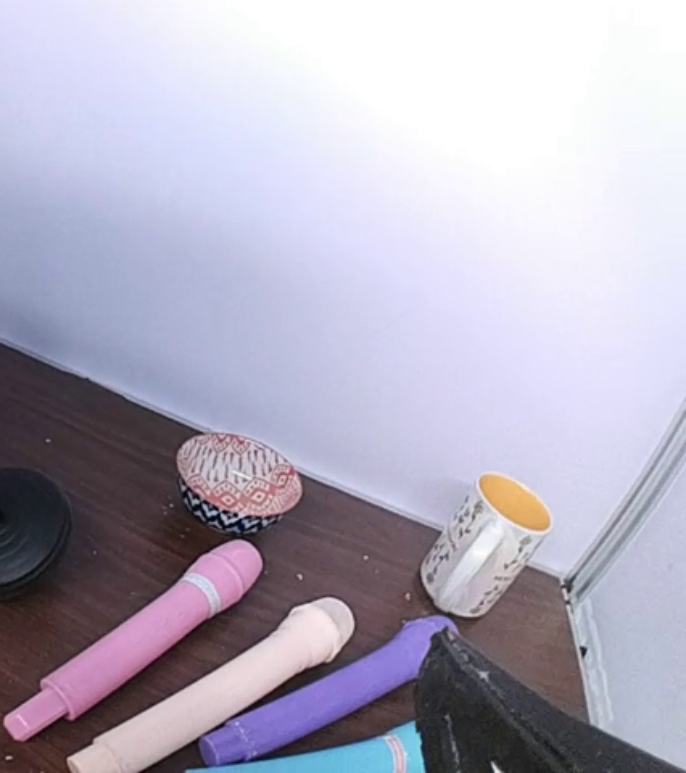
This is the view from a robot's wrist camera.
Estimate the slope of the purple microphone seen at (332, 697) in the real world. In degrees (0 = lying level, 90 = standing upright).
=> 4°
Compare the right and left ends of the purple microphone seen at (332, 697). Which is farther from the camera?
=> the right end
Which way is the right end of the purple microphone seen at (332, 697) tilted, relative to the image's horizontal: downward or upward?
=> upward
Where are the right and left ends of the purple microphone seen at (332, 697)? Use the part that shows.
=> (454, 624) and (202, 756)
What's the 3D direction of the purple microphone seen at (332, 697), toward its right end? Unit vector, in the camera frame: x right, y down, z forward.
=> (0.70, -0.08, 0.71)
